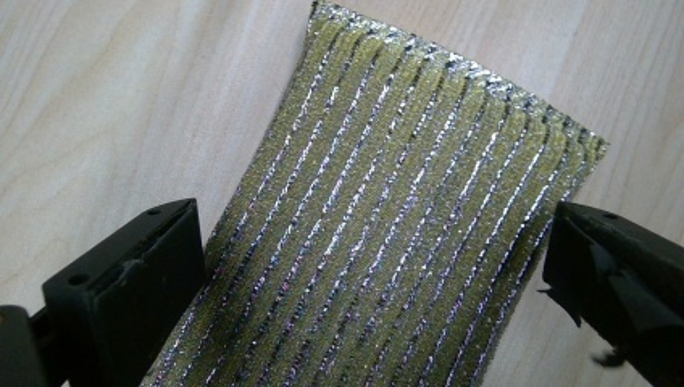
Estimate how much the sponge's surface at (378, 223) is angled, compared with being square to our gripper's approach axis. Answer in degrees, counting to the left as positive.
3

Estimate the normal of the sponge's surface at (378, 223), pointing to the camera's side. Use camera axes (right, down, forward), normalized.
[-0.05, -0.07, -1.00]

